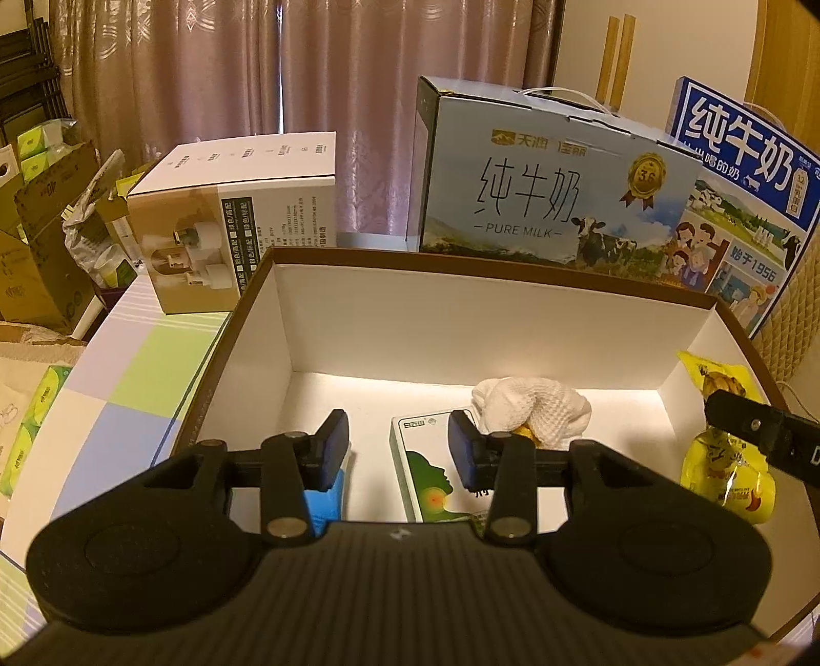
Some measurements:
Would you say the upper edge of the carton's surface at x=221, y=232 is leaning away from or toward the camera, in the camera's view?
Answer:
Toward
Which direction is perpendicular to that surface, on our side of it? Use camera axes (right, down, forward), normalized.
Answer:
(0.16, 0.71, -0.69)
